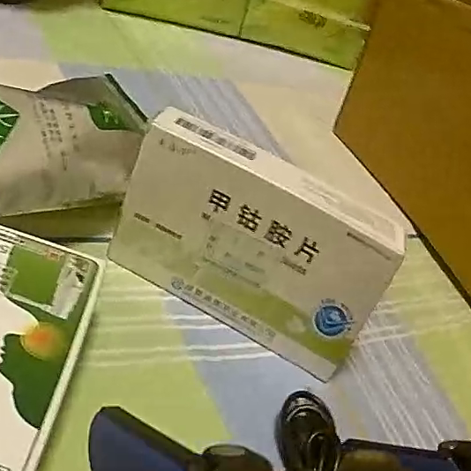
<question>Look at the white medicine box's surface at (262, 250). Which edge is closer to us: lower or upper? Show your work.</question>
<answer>Normal (right, down, forward): (-0.24, 0.39, -0.89)
Result: upper</answer>
